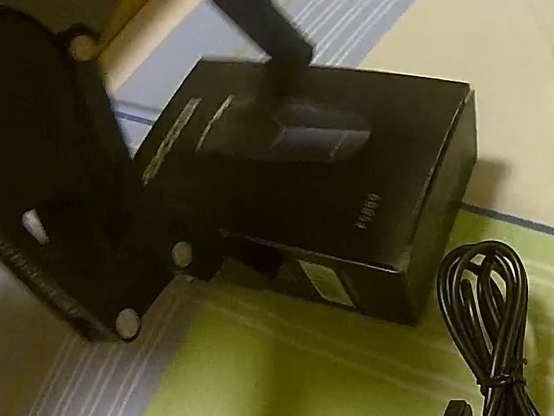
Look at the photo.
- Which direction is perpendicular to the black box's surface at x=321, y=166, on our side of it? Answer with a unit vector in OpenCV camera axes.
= [-0.36, -0.50, -0.79]
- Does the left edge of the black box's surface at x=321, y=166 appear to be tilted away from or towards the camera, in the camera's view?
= Away.
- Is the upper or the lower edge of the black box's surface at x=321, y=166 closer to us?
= Lower.
